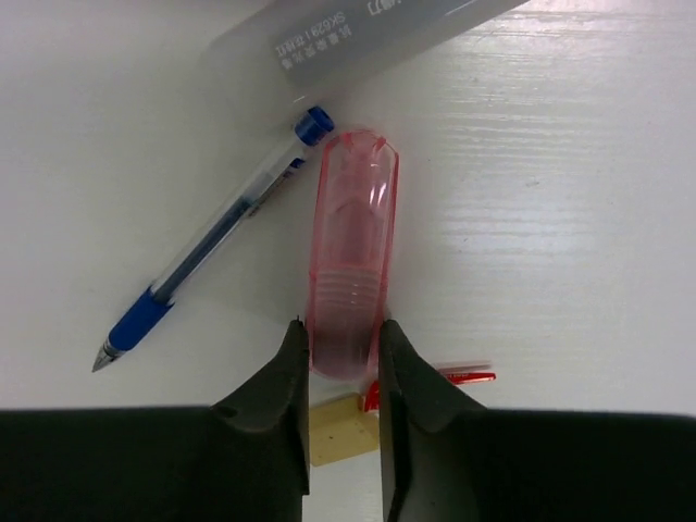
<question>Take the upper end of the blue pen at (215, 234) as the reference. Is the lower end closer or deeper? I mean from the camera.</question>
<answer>Deeper</answer>
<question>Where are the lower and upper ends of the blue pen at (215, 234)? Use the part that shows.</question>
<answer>(92, 370) and (326, 113)</answer>
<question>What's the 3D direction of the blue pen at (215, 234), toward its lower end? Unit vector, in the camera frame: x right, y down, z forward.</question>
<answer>(-0.70, 0.62, 0.36)</answer>
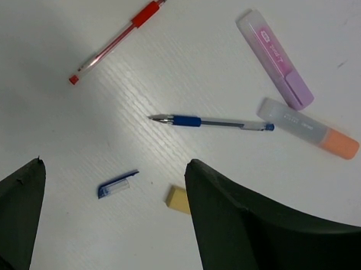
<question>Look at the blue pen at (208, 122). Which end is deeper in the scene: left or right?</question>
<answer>The right end</answer>
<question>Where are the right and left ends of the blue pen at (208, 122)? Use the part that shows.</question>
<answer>(274, 127) and (148, 118)</answer>
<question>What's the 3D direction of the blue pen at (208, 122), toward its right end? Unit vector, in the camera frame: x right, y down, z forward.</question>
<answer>(0.93, 0.06, 0.35)</answer>
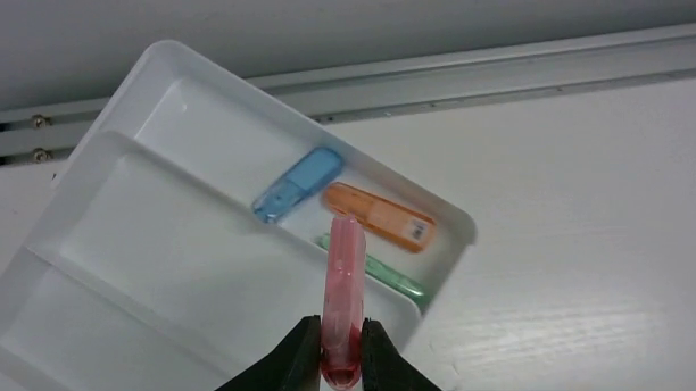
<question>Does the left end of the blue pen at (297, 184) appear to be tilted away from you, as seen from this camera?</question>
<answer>Nope</answer>
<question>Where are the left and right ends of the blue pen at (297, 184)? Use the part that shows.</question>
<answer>(256, 215) and (338, 153)</answer>
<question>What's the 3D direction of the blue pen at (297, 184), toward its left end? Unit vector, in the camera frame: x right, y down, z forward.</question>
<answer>(-0.71, 0.57, -0.42)</answer>
